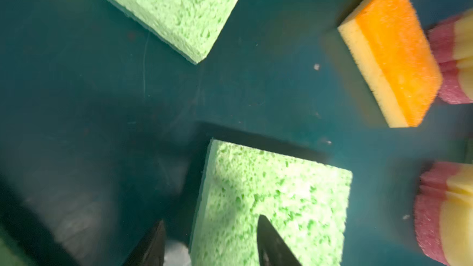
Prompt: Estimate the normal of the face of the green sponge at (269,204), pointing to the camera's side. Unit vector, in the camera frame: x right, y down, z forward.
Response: [0.44, 0.03, -0.90]

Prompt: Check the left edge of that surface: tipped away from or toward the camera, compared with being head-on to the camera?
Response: toward

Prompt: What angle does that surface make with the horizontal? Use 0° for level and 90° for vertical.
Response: 2 degrees

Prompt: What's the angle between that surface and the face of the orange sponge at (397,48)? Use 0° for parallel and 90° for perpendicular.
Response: 1 degree

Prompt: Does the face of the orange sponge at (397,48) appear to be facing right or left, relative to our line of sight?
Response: right

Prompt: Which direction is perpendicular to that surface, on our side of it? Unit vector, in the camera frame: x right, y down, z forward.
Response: [0.44, 0.05, -0.90]

